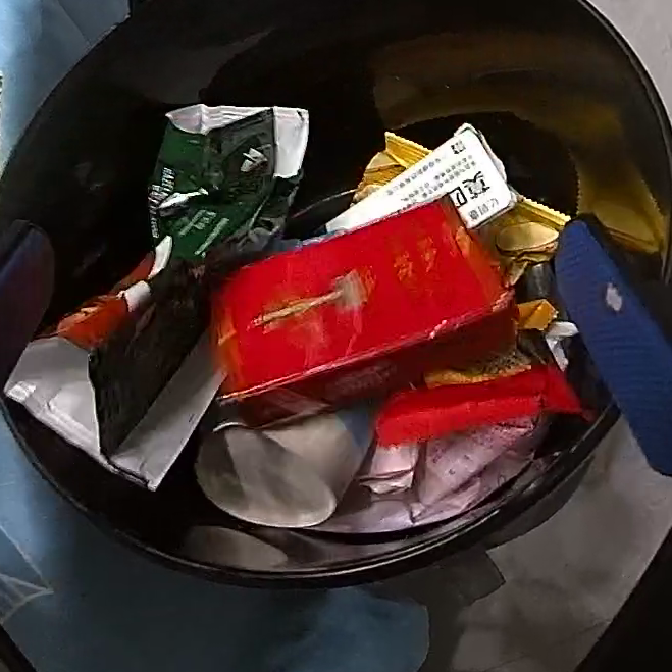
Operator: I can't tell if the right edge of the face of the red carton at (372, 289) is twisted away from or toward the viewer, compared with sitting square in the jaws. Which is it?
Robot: toward the viewer
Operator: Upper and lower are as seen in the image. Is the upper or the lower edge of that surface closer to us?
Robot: the lower edge
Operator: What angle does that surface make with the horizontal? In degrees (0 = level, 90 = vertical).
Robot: 19°
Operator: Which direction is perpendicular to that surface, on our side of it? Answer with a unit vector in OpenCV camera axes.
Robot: [-0.11, -0.53, -0.84]
